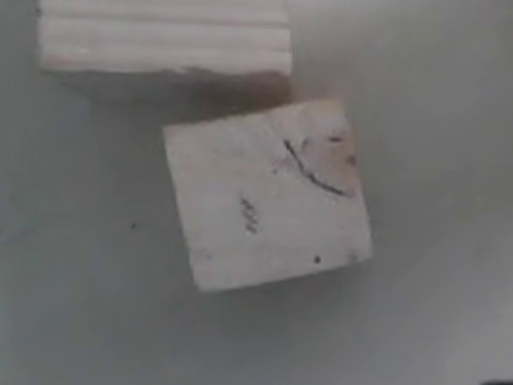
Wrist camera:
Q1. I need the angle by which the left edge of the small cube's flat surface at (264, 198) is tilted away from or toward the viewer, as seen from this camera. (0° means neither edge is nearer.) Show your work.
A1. Normal (right, down, forward): x=-0.05, y=-0.03, z=-1.00
Result: 2 degrees away.

